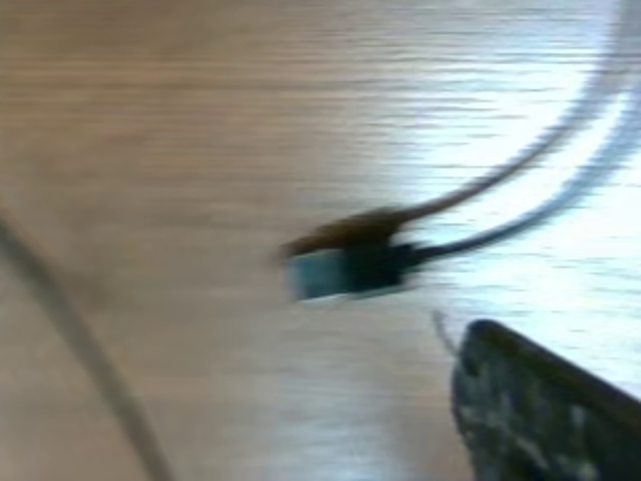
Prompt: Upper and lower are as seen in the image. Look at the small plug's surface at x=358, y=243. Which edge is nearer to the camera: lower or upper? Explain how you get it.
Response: Normal (right, down, forward): [0.15, 0.51, -0.84]
Result: the upper edge

